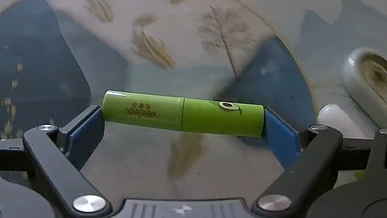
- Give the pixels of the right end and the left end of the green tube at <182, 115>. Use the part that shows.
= <264, 122> and <101, 104>
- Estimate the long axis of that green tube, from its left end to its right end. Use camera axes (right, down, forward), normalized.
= (0.99, 0.11, -0.05)
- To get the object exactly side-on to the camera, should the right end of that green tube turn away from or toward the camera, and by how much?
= turn it 5 deg away from the camera
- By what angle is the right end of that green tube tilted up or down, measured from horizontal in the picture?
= 6 deg down
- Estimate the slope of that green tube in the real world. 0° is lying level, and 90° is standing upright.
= 8 deg
